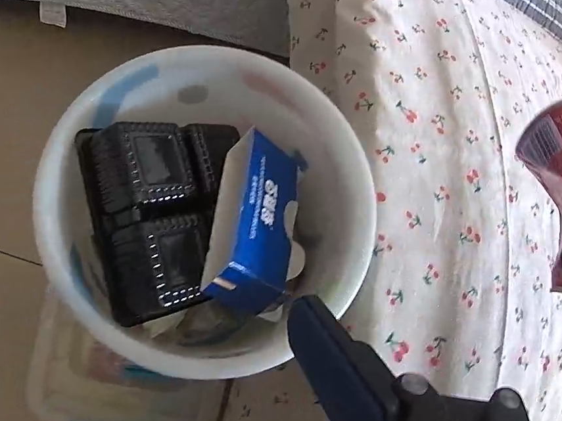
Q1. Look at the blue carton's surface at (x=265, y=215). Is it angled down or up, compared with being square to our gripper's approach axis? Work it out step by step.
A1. Normal (right, down, forward): x=0.79, y=-0.21, z=-0.58
Fingers: x=-0.38, y=-0.32, z=0.87
Result: Up.

